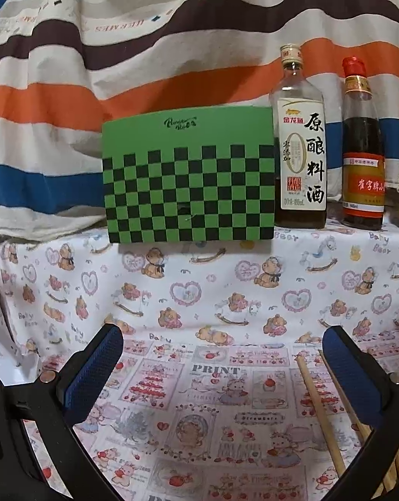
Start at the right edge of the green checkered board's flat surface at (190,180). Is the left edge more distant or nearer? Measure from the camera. More distant
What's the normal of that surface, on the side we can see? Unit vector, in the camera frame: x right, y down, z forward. [-0.12, 0.31, -0.94]
